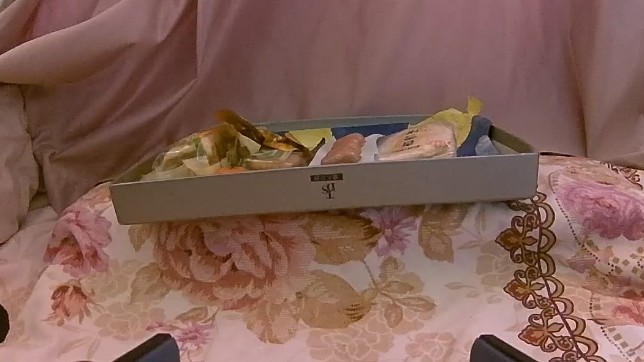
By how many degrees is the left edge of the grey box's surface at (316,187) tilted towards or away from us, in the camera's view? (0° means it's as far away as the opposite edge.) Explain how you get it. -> Normal (right, down, forward): x=-0.05, y=0.37, z=-0.93
Result: Away by 4°.
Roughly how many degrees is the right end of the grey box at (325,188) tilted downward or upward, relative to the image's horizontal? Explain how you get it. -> Ends: right (539,174); left (111,208)
Result: Up by 5°.
